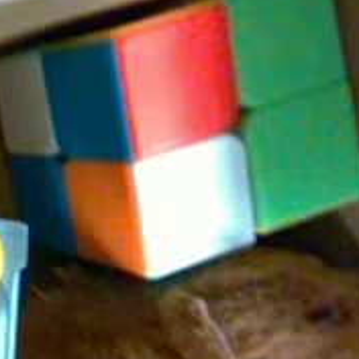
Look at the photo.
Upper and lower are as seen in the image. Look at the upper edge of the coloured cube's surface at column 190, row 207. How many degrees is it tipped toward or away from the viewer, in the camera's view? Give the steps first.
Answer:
Normal (right, down, forward): [0.59, 0.06, -0.81]
Result: 7 deg toward the viewer
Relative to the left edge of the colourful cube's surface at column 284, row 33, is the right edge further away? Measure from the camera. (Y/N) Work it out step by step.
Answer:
Normal (right, down, forward): [0.60, 0.05, -0.80]
Result: Y
